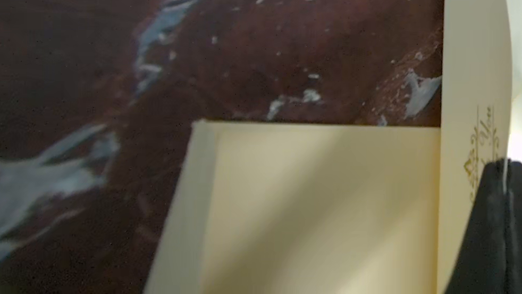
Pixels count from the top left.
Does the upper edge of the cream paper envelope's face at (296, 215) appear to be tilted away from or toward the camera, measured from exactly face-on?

Toward.

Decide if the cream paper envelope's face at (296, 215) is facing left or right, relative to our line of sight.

Right.

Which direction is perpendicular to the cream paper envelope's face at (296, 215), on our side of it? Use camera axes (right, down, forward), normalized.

[0.21, 0.09, -0.97]

